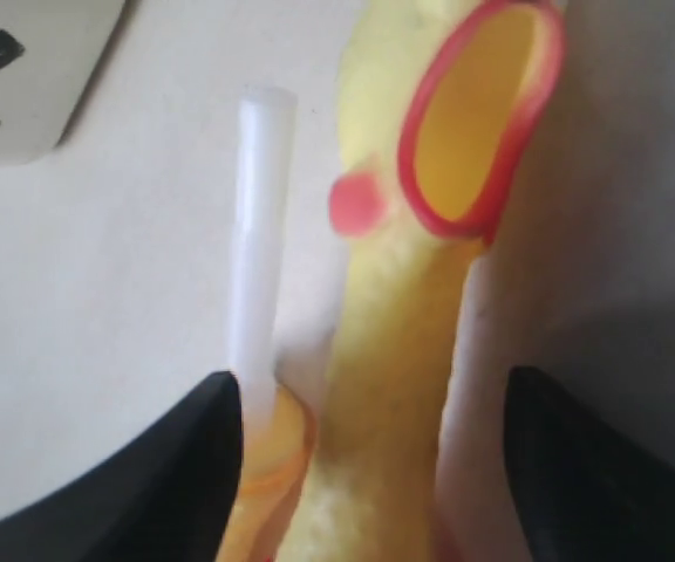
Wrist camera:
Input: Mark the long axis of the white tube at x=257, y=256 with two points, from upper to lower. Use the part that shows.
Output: x=268, y=87 and x=244, y=426
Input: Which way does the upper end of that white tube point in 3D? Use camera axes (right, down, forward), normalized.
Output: x=0.10, y=-0.95, z=-0.31
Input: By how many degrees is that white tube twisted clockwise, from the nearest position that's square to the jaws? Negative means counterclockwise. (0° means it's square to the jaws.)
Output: 5
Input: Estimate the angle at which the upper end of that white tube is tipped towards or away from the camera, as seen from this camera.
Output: towards by 18°
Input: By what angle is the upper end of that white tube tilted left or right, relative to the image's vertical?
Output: right by 4°
